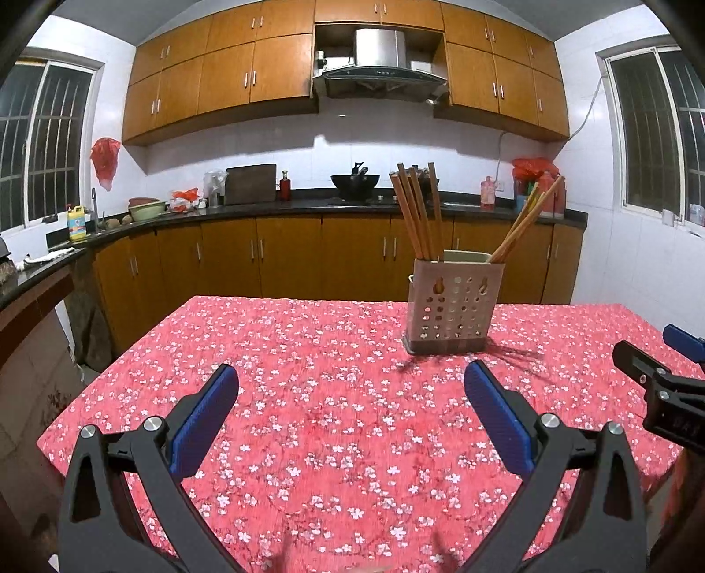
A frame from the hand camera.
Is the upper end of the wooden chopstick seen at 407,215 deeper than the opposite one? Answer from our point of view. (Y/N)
N
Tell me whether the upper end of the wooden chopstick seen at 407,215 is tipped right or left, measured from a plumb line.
Left.
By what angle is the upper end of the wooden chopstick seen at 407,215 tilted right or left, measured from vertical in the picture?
17° left.
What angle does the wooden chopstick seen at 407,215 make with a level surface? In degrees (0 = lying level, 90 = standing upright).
60°.
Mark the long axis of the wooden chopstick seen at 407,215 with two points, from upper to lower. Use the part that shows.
393,172 and 420,259
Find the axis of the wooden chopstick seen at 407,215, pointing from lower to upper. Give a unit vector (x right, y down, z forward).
(-0.36, -0.71, -0.61)
